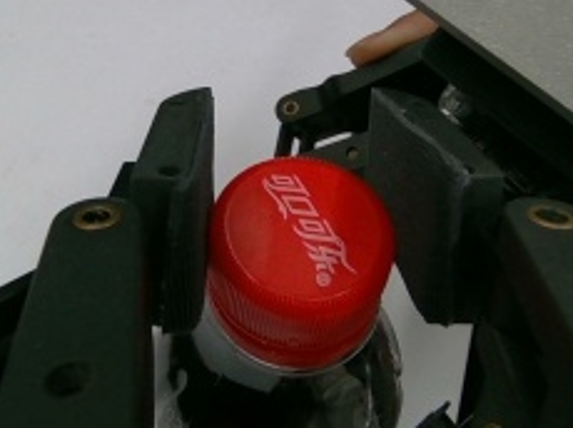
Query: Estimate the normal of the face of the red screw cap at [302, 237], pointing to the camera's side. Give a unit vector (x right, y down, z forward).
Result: x=0.08, y=-0.53, z=-0.84
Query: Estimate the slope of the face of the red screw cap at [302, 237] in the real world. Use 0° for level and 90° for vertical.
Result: 6 degrees
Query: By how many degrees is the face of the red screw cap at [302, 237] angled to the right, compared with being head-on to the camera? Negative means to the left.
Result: 7
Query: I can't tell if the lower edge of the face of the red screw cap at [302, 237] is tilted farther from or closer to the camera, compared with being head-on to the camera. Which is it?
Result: closer
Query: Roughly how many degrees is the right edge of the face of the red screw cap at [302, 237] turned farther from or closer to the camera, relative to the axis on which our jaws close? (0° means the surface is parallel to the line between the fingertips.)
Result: 2 degrees farther
